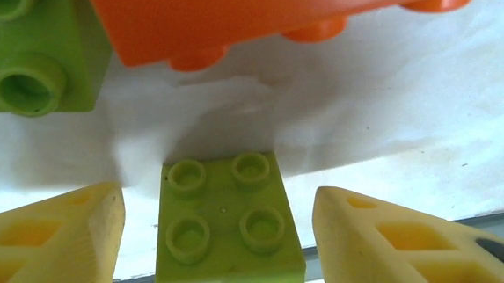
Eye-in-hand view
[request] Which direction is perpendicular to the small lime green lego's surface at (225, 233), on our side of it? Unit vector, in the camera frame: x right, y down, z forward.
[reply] x=-0.02, y=-0.59, z=-0.80
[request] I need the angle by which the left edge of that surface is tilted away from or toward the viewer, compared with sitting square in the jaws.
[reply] away from the viewer by 5 degrees
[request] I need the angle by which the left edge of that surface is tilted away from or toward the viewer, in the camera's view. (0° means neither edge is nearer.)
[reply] away from the viewer by 4 degrees
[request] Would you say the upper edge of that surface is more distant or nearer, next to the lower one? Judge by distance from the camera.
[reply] more distant
